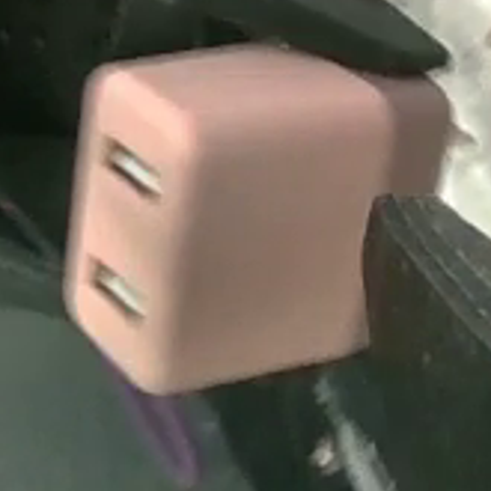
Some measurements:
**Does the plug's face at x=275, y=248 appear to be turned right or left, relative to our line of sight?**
right

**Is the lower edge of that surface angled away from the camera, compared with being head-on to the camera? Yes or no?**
yes

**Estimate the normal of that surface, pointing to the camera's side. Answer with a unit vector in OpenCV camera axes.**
x=0.49, y=0.44, z=-0.75

